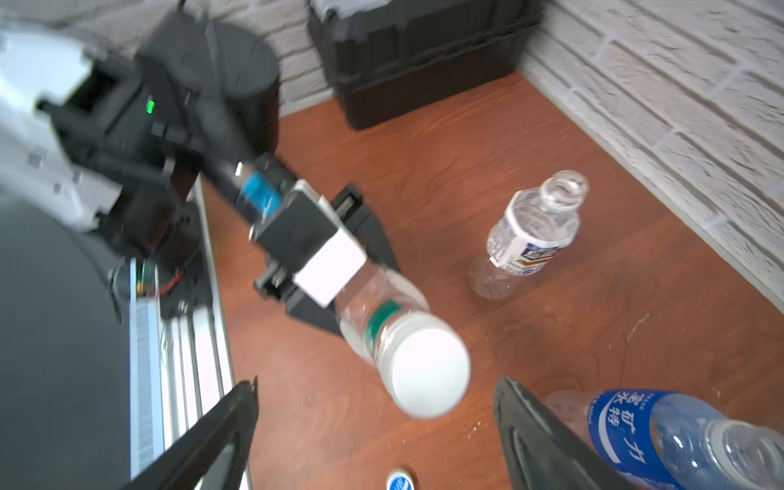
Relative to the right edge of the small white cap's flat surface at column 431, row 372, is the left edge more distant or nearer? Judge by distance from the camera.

nearer

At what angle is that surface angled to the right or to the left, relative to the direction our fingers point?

right by 12°

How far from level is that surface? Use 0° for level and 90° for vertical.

30°

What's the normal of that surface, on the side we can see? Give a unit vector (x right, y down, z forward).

x=0.23, y=0.02, z=-0.97

